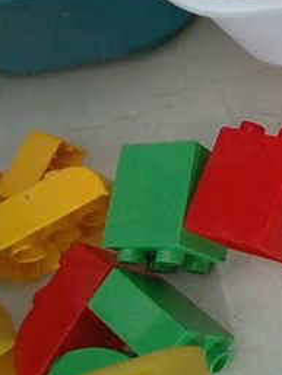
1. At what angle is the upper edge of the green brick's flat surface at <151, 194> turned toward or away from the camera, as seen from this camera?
away from the camera by 21 degrees
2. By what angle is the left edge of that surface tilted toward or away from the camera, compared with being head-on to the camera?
away from the camera by 37 degrees
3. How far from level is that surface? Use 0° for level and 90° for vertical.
1 degree
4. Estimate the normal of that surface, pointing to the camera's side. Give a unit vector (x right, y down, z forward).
x=-0.58, y=-0.31, z=-0.75
